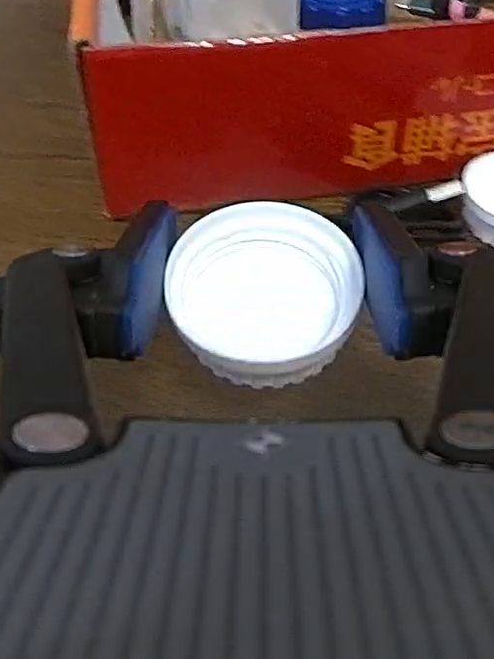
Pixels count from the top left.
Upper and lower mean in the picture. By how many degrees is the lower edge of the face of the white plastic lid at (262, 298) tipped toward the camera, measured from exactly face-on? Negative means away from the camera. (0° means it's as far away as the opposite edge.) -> 28
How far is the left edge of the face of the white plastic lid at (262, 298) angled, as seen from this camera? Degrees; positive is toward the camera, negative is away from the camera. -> -2
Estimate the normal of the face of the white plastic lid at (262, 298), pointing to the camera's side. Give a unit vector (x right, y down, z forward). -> x=-0.04, y=-0.43, z=-0.90
